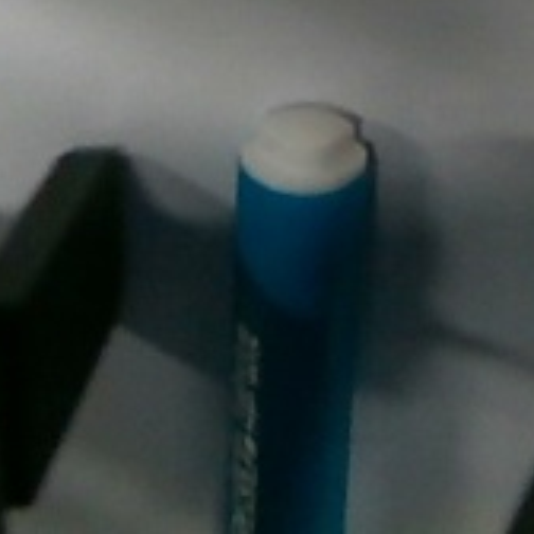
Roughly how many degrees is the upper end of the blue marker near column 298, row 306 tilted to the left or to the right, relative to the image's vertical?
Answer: 2 deg right.
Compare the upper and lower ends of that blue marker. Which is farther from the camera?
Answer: Lower.
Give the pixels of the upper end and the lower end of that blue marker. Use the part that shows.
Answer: column 303, row 105 and column 292, row 532
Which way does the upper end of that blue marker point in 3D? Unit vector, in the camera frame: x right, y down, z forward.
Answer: [0.00, -0.90, -0.45]
